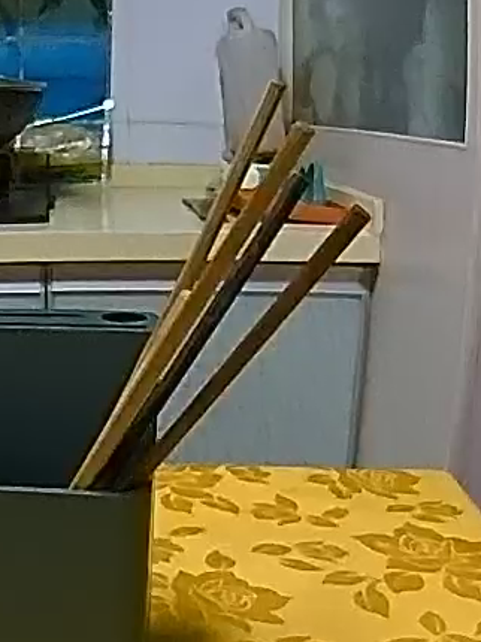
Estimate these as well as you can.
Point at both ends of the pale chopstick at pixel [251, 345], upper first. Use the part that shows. [365, 208] and [134, 482]
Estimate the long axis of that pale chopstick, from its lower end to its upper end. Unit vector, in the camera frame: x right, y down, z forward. x=0.60, y=-0.72, z=-0.35
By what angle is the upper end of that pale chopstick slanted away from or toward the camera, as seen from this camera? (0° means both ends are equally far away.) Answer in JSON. {"direction": "toward", "degrees": 22}
